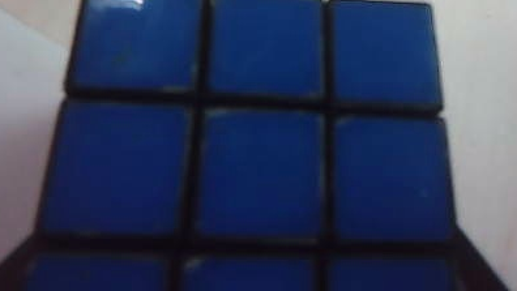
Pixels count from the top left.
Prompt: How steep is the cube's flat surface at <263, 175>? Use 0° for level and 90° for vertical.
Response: 13 deg

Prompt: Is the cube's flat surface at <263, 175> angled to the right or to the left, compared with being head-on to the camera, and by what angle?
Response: 5 deg to the right

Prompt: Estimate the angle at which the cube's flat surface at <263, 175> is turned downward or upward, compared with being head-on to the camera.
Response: 5 deg upward

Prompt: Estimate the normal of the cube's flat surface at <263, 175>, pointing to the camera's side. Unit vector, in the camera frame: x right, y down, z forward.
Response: x=0.08, y=-0.13, z=-0.99

